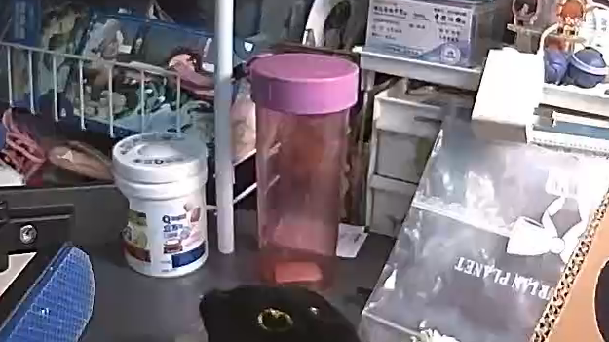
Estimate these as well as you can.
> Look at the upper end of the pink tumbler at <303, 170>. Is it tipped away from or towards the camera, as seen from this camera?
Towards the camera.
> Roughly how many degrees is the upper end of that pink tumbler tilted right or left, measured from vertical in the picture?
1° right.
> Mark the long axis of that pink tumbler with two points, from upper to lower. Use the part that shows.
<305, 52> and <302, 287>
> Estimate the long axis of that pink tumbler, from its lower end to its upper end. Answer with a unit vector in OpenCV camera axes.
[0.01, -0.88, -0.47]
